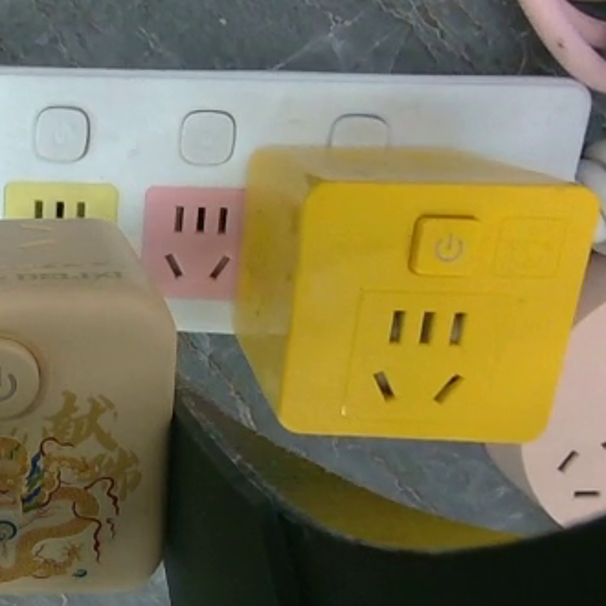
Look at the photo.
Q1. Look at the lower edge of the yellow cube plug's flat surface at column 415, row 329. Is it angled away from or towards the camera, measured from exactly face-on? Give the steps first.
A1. Normal (right, down, forward): x=0.24, y=0.31, z=-0.92
Result: away

